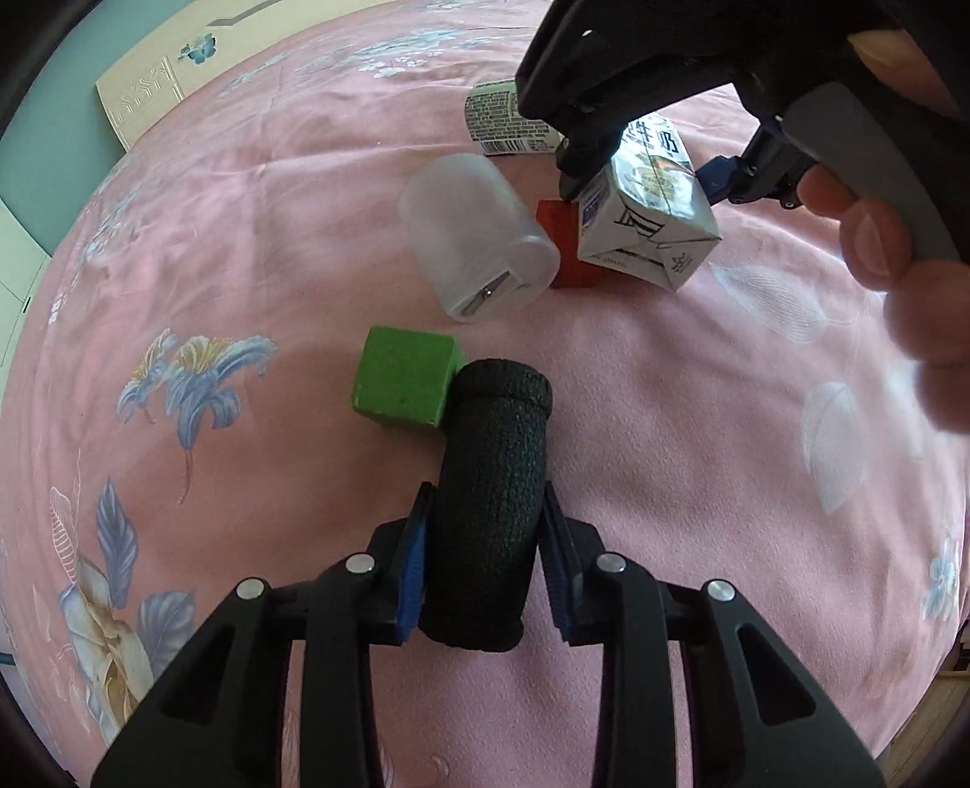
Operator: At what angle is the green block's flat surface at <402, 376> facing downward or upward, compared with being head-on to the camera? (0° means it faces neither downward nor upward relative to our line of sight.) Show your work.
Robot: Normal (right, down, forward): x=-0.11, y=-0.30, z=-0.95
Result: 21° upward
